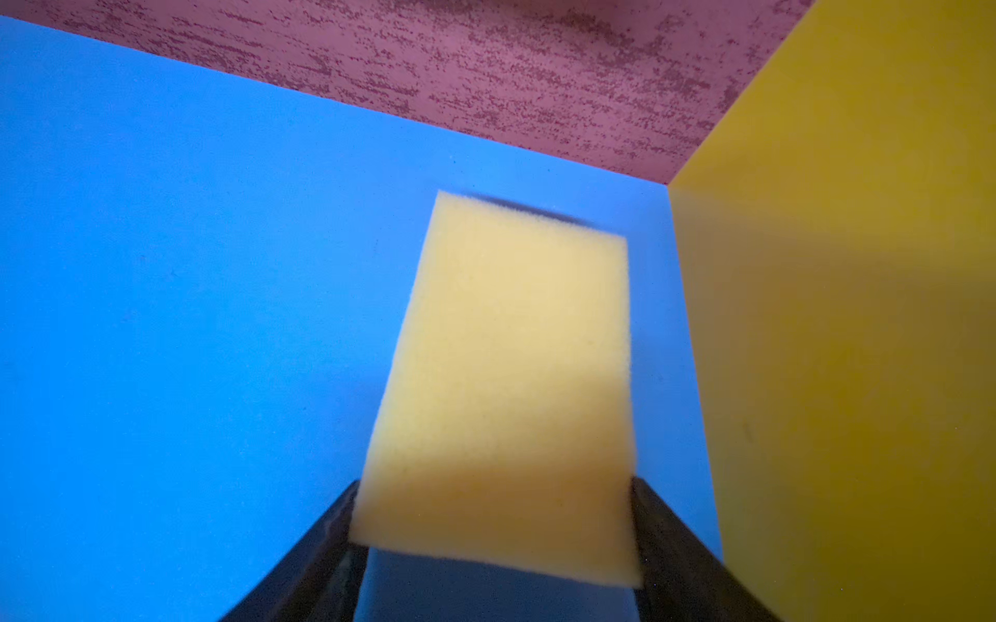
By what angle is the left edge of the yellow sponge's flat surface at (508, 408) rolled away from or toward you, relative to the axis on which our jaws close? 9 degrees toward
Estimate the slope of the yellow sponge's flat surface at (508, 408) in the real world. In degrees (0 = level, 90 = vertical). 1 degree
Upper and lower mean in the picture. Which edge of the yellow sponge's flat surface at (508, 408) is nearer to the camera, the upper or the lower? lower
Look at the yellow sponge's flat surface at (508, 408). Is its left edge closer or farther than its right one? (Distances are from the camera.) closer
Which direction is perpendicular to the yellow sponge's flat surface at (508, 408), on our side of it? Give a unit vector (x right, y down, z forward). [0.18, -0.45, -0.87]
